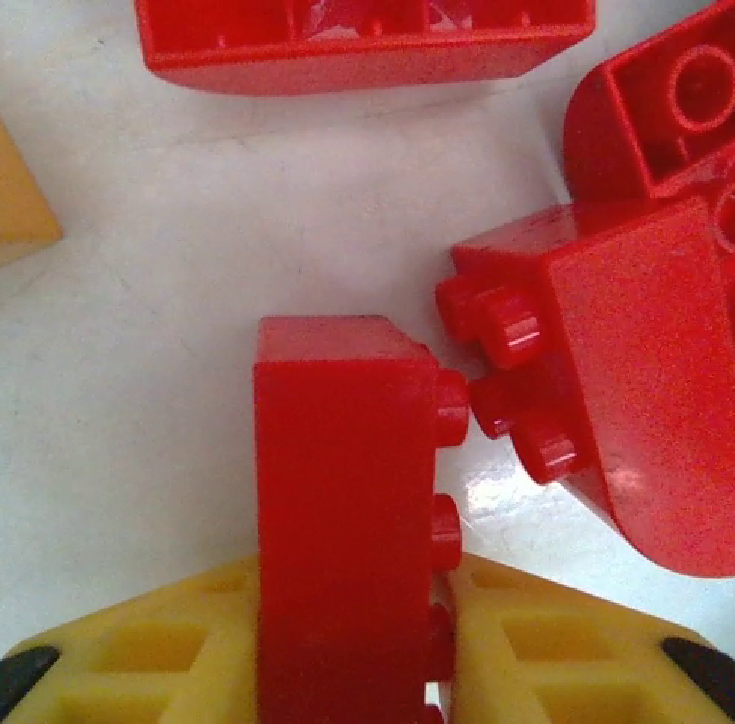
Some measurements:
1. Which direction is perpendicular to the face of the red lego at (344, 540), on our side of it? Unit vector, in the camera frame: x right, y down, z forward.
(0.12, 0.24, -0.96)
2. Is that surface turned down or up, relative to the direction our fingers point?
up
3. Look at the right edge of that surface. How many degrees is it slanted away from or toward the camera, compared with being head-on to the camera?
5° away
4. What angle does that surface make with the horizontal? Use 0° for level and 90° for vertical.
3°
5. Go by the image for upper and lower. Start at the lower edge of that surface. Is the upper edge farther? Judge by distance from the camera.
no
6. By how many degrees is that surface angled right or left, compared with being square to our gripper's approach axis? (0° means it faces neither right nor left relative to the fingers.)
6° right
